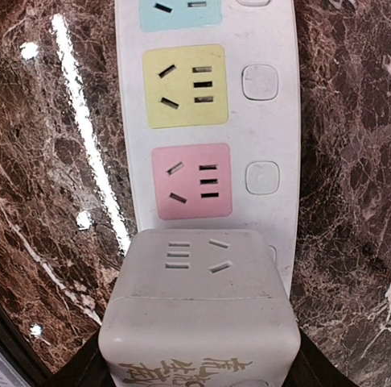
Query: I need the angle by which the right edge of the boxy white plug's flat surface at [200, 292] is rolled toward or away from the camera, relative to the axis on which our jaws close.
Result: Away from the camera by 2°
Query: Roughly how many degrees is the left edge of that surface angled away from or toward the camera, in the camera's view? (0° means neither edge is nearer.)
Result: Toward the camera by 2°
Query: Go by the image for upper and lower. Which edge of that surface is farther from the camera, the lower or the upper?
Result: The upper edge
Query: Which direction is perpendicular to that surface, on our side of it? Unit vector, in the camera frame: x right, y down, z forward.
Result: [0.02, -0.91, -0.41]
